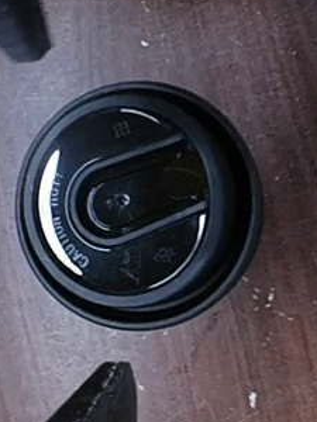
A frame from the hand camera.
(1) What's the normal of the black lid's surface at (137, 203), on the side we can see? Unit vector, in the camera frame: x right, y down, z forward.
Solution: x=-0.17, y=-0.05, z=-0.98
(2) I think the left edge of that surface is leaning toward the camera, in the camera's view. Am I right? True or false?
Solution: false
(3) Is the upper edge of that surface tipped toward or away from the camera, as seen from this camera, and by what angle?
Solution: 4° away
